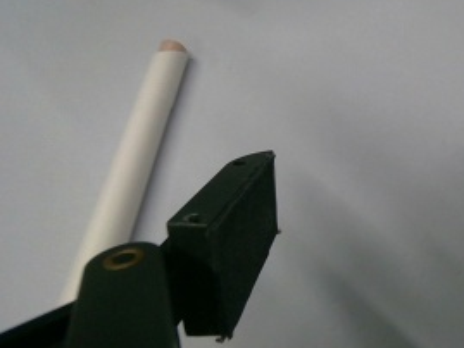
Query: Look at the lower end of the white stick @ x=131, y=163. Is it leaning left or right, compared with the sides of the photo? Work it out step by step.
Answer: Ends: lower x=77, y=303; upper x=178, y=42
Result: Left
